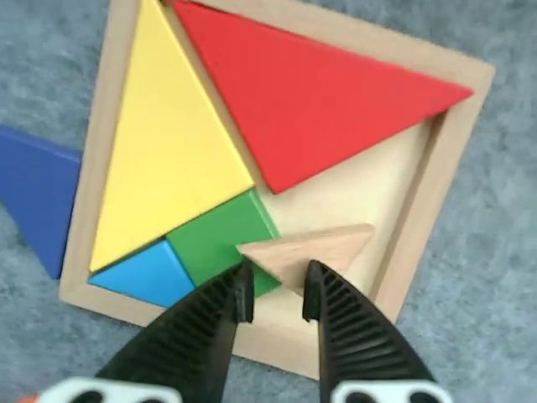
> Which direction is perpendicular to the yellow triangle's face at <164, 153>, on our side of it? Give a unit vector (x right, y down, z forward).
(-0.11, 0.20, -0.97)
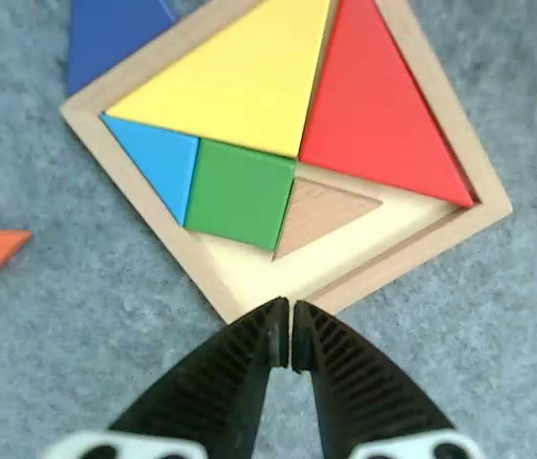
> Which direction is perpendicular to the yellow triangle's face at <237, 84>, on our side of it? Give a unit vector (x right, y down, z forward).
(-0.09, 0.25, -0.97)
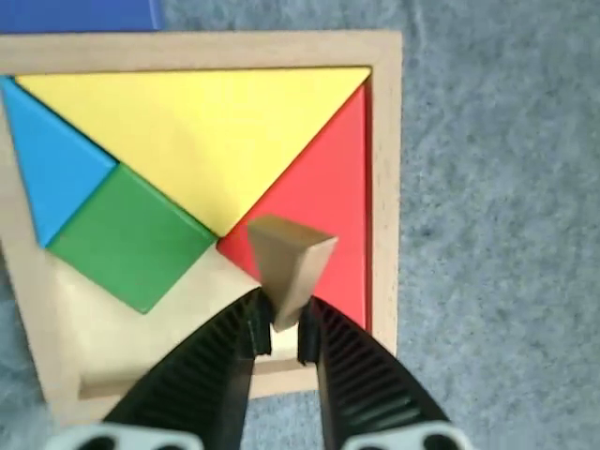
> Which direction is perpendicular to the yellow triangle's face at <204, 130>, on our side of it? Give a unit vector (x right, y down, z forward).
(0.17, 0.26, -0.95)
